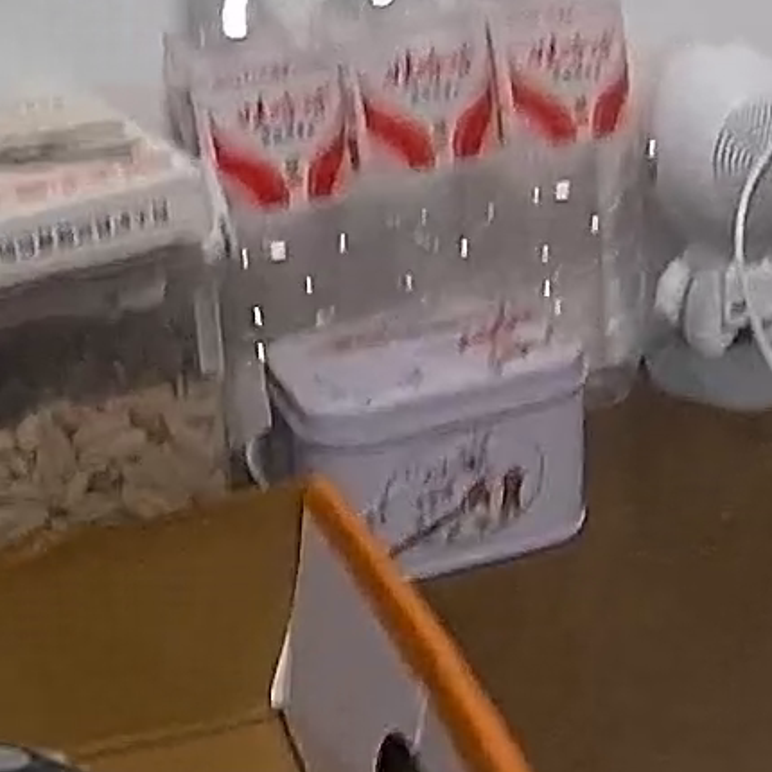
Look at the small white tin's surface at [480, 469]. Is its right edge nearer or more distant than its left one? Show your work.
Normal (right, down, forward): [0.36, 0.27, -0.89]
Result: More distant.
